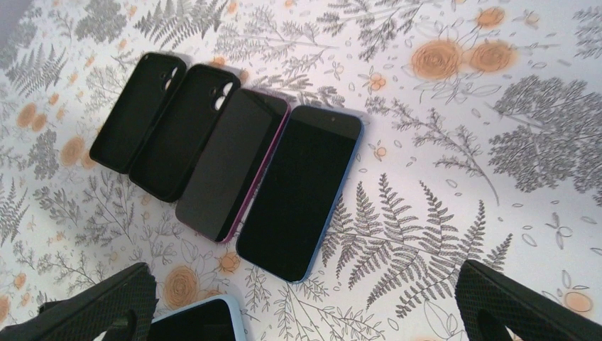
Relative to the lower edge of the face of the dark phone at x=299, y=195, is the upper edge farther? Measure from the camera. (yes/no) Yes.
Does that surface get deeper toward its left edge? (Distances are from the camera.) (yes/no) Yes.
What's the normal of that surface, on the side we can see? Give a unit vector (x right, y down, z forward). x=-0.36, y=-0.28, z=-0.89
